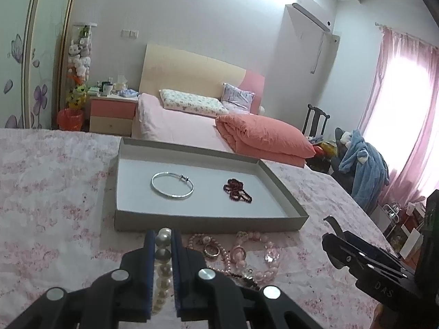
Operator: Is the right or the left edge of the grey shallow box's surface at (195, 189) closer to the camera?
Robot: left
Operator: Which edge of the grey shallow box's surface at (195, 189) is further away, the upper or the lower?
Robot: upper
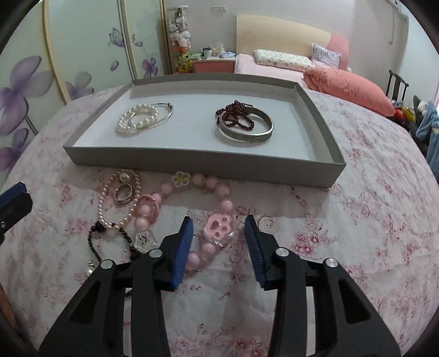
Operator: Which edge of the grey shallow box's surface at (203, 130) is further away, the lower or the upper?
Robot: upper
